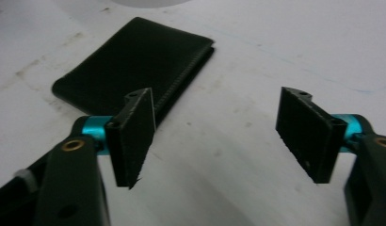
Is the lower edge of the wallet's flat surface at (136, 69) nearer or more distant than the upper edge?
Nearer
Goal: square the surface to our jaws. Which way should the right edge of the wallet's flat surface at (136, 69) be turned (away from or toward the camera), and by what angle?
Turn it 6 degrees away from the camera
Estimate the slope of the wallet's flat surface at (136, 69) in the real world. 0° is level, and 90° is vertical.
1 degree
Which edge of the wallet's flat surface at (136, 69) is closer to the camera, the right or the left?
Right
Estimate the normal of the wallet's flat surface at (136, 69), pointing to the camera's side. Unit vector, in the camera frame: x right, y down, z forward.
[-0.12, -0.52, -0.85]
